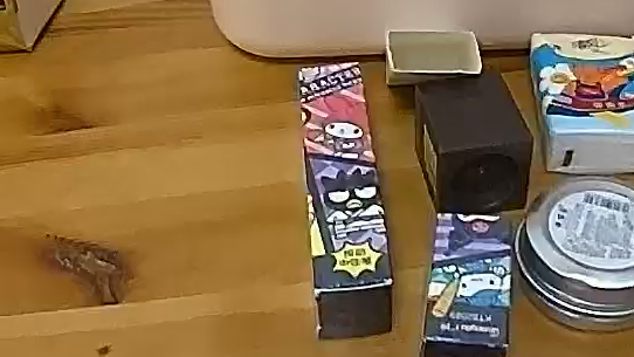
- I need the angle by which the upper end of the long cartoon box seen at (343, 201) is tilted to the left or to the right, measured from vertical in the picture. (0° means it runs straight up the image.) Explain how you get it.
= Ends: upper (328, 63); lower (357, 338)
Result: Left by 6 degrees.
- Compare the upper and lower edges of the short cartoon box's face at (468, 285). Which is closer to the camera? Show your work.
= Normal (right, down, forward): x=-0.04, y=-0.73, z=-0.68
Result: Lower.
